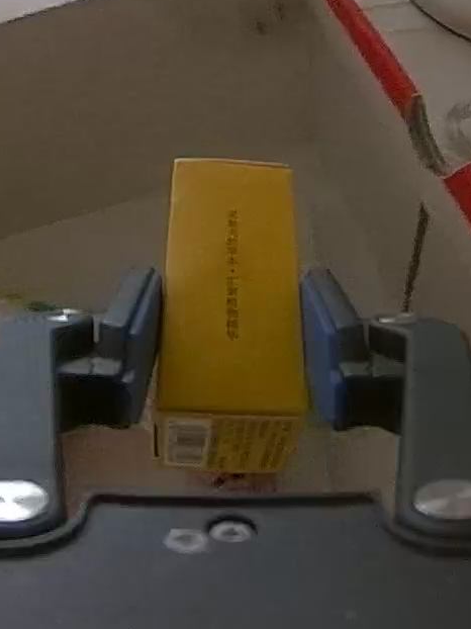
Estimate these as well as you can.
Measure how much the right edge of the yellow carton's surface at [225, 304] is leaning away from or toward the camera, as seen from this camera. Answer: 4 degrees away from the camera
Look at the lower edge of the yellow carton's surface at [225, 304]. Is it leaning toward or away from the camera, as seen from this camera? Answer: Toward the camera
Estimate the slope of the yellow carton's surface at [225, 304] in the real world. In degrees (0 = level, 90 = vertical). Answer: 9 degrees
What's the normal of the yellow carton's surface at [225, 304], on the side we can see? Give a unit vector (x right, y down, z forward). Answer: [0.06, -0.55, -0.83]
